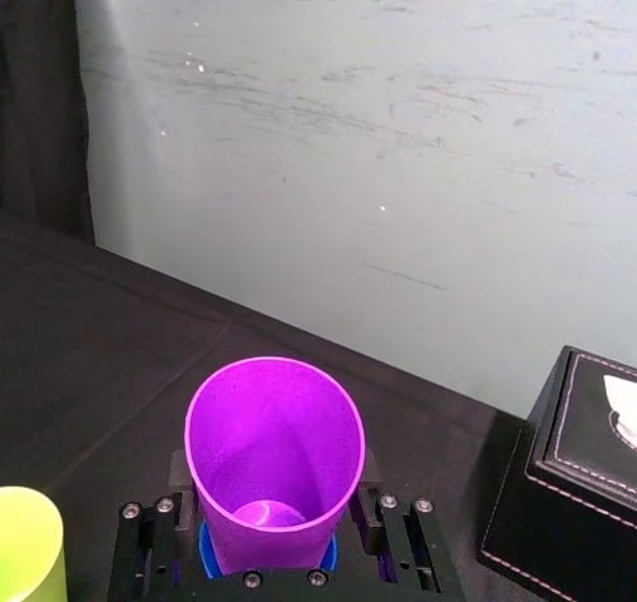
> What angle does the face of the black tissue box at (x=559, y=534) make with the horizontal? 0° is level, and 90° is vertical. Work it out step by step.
Normal (right, down, forward): x=-0.48, y=0.43, z=-0.76
Up: x=0.12, y=-0.83, z=-0.54
Result: 90 deg
